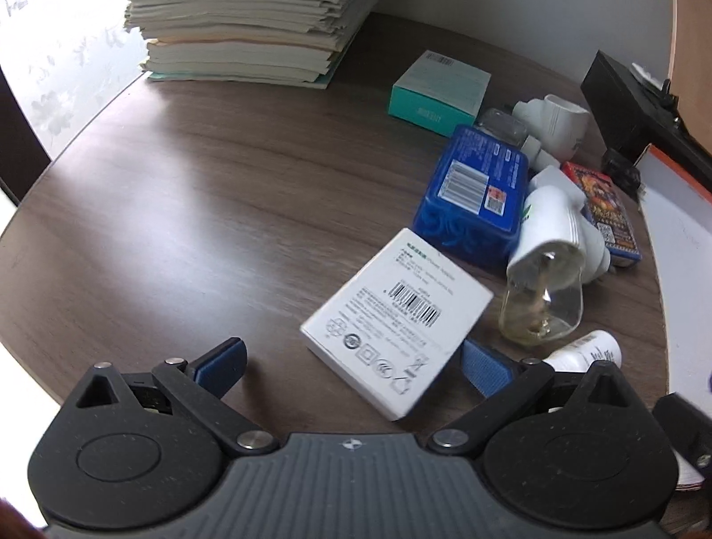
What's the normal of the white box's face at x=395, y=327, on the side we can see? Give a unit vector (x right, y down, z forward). (0.10, -0.46, -0.88)
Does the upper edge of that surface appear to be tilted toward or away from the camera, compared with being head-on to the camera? away
